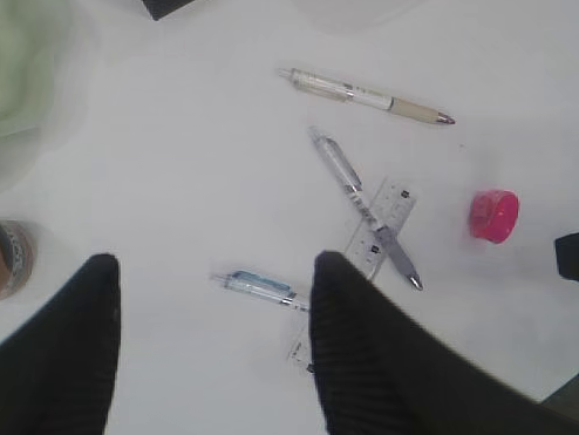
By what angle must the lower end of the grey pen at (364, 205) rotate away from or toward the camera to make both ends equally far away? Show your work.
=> Ends: lower (419, 291); upper (314, 126)
Axis, upper to lower (right, down, forward): [0.52, 0.86, 0.04]
Result: turn it 5 deg toward the camera
